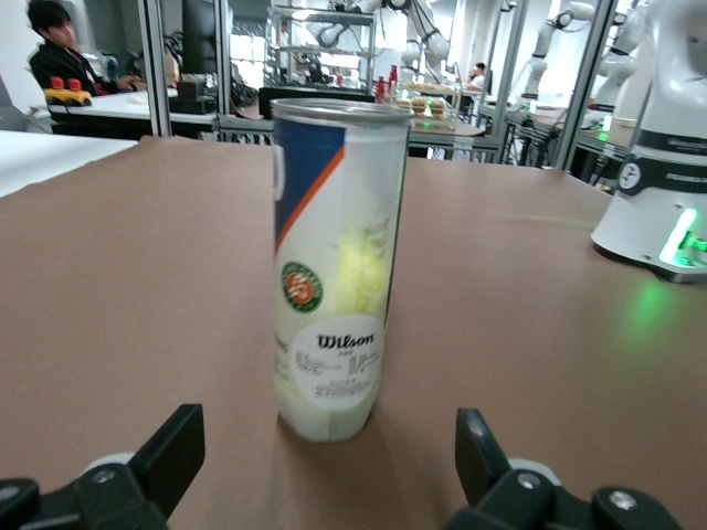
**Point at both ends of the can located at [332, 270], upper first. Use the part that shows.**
[338, 100] and [325, 441]

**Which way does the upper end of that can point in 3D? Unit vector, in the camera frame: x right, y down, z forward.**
x=0.06, y=-0.89, z=-0.45

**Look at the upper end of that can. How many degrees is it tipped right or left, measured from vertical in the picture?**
right by 2°

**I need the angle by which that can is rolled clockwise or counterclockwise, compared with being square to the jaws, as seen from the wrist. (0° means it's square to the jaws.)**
clockwise by 5°

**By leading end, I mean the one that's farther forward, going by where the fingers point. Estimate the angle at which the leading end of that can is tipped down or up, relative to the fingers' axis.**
down by 67°

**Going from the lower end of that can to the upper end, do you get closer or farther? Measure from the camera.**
closer

